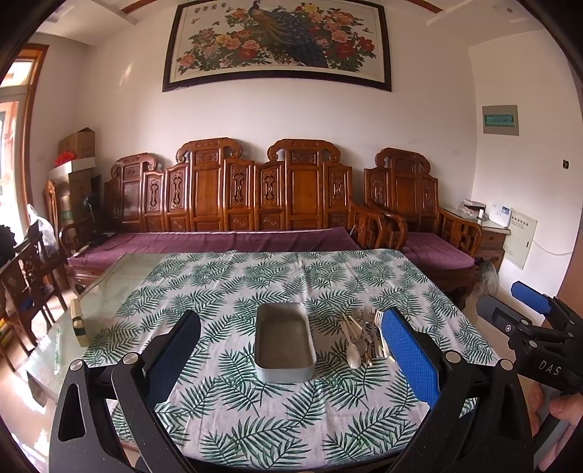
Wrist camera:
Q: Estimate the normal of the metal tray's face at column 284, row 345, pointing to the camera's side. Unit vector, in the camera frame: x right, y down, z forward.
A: x=0.02, y=-0.93, z=-0.38
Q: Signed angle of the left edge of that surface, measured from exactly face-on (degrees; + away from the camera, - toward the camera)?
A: 0
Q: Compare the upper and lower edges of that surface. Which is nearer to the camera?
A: Lower
